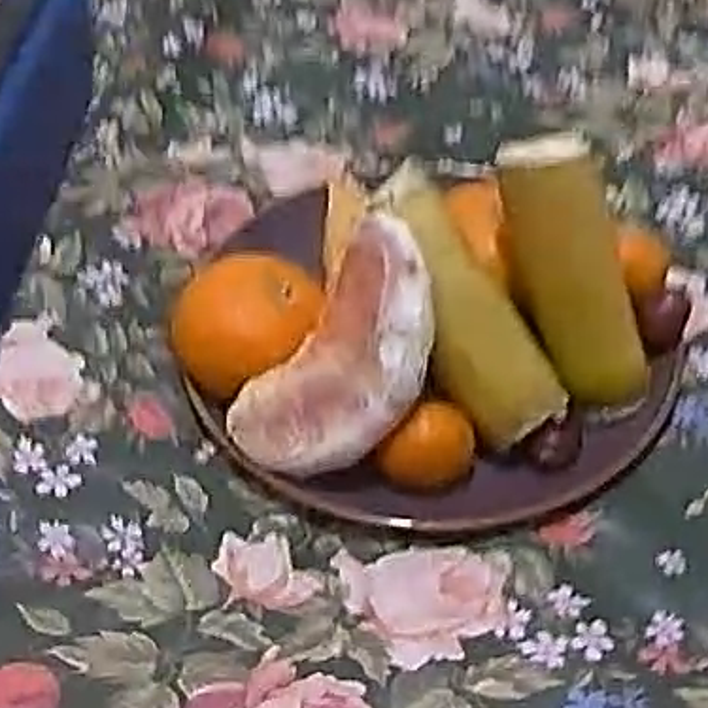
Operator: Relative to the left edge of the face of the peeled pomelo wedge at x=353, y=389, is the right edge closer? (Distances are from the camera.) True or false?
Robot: True.
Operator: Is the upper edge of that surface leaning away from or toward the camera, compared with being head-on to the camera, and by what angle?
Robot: 0°.
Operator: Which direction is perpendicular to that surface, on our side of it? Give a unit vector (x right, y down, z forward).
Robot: x=-0.35, y=-0.03, z=-0.94
